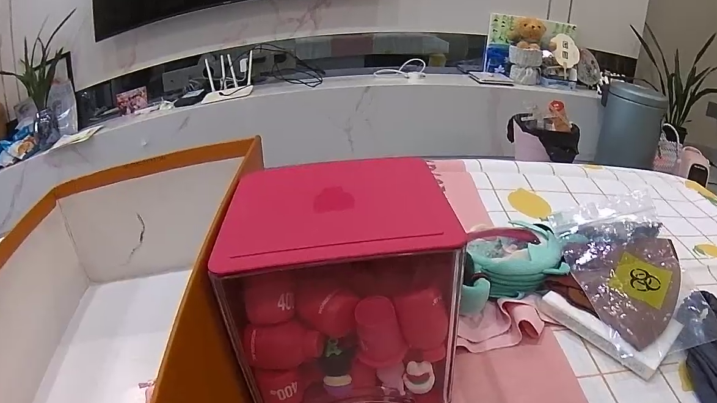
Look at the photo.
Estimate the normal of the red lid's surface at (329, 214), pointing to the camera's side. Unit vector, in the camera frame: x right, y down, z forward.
[-0.04, -0.90, -0.44]

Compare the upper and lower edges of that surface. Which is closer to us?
The lower edge

